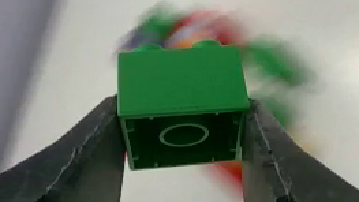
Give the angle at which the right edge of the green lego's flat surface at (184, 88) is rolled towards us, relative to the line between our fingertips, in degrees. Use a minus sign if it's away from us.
-2
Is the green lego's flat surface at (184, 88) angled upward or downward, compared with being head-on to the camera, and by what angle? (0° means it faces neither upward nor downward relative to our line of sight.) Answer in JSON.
{"direction": "up", "degrees": 36}
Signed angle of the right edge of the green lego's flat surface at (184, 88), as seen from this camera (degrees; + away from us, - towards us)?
0
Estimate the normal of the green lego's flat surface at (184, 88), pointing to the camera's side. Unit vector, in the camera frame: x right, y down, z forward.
(-0.01, -0.57, -0.82)
